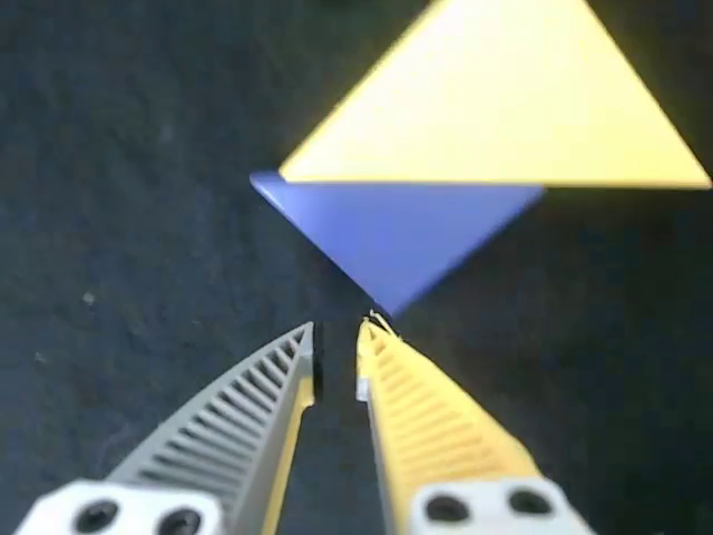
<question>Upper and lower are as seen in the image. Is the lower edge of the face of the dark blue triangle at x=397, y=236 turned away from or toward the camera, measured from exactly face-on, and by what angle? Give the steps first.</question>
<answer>Normal (right, down, forward): x=0.01, y=0.38, z=-0.92
Result: 19° away</answer>
